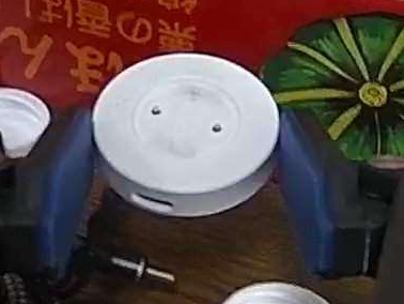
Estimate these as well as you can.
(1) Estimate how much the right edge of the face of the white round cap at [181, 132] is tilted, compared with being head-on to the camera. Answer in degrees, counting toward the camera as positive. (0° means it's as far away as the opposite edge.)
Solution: 1
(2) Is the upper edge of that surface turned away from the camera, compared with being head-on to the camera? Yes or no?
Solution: Yes
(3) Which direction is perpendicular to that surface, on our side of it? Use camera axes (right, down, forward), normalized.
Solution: [0.01, -0.61, -0.80]
